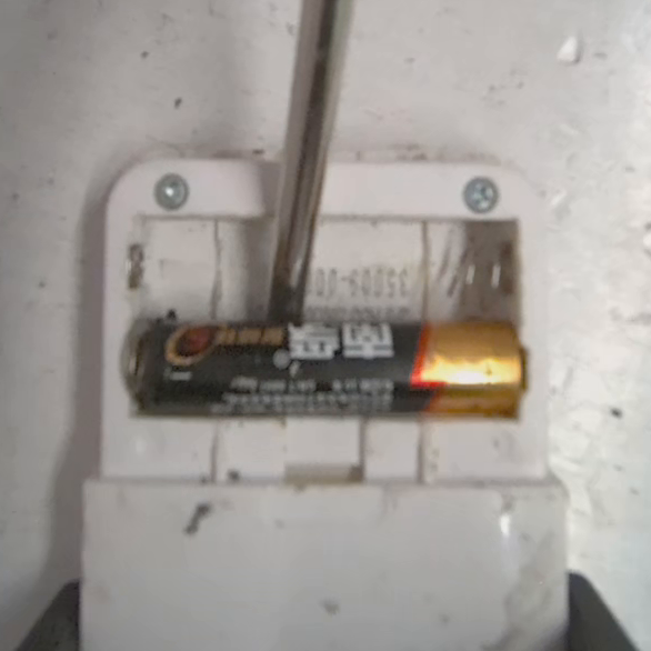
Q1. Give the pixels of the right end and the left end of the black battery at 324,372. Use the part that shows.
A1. 526,373 and 128,370

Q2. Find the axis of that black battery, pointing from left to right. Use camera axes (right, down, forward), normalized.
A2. x=1.00, y=0.00, z=0.04

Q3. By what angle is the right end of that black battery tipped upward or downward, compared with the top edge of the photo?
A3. 0 deg.

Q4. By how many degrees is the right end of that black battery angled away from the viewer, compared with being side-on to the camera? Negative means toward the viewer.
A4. 2

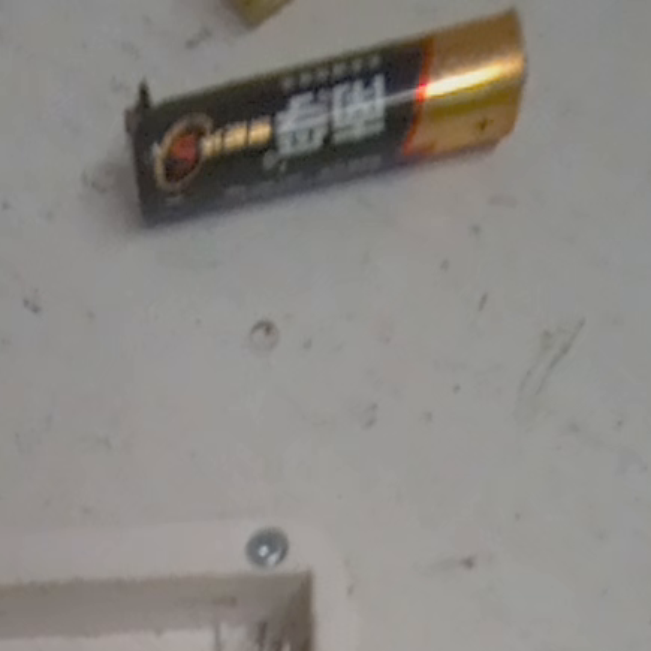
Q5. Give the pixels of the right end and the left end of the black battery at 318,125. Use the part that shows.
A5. 523,77 and 131,169

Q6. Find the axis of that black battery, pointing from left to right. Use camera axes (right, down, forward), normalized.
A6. x=0.99, y=-0.11, z=0.11

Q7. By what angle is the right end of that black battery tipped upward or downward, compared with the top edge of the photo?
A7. 13 deg up.

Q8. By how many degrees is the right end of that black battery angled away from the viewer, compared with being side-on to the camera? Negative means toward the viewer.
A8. 6

